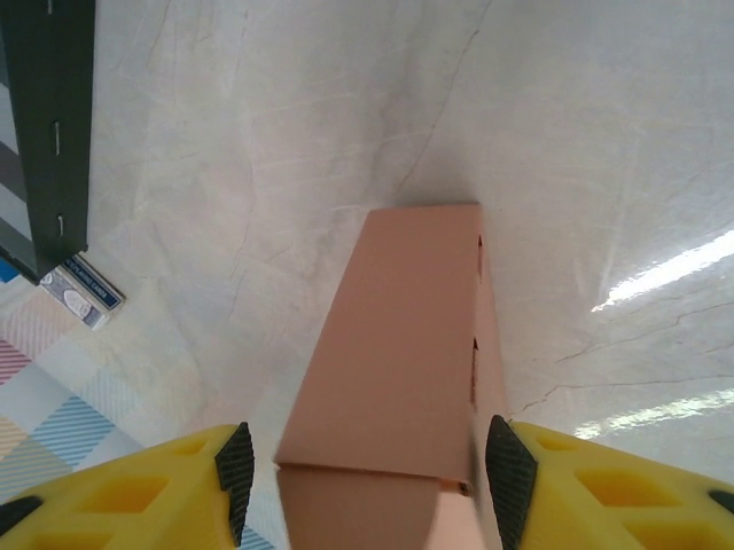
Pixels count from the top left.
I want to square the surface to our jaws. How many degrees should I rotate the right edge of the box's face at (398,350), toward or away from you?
turn it away from me by 10 degrees
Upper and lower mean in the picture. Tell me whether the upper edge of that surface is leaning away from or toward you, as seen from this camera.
away
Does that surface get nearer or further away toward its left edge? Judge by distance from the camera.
further away
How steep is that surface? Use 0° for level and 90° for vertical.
87 degrees
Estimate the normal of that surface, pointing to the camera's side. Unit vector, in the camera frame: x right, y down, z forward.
[-0.19, -0.81, -0.56]
